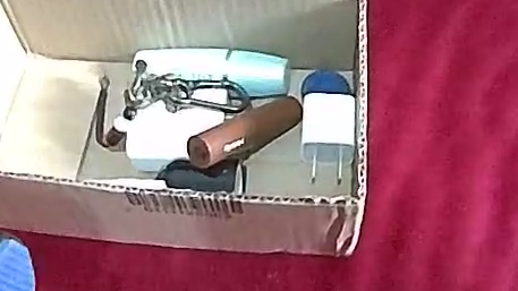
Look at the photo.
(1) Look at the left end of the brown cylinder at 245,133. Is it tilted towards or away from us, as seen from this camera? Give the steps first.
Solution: Ends: left 188,160; right 301,105
Axis, right to left (right, down, forward): [-0.62, 0.32, -0.71]
Result: Towards.
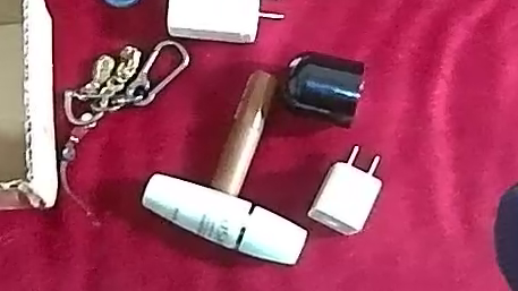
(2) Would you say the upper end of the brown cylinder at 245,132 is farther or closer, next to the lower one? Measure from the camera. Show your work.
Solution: Ends: upper 266,72; lower 223,192
Axis, lower to upper (right, down, forward): [0.31, -0.93, 0.21]
Result: Farther.
